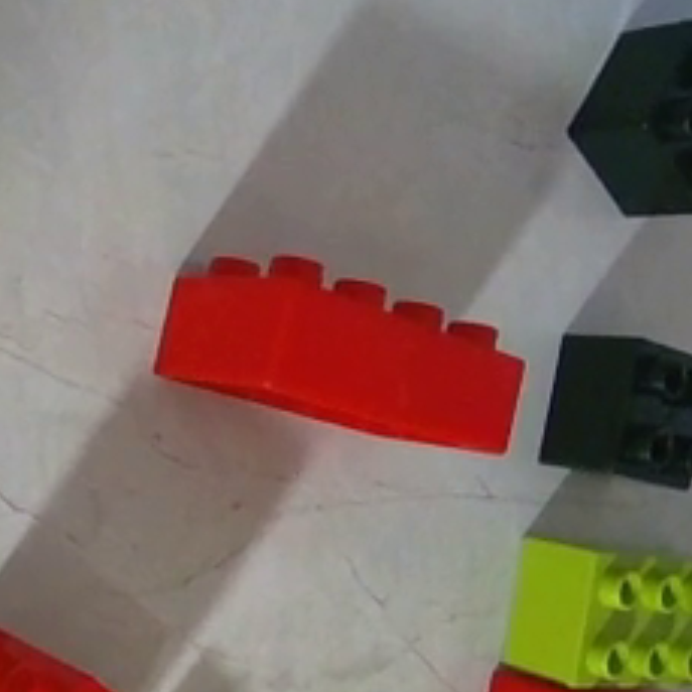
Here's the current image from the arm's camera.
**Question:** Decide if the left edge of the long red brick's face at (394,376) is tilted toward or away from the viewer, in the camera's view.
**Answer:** toward

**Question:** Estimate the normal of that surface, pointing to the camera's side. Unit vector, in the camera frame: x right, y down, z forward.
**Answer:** (0.70, 0.09, -0.71)

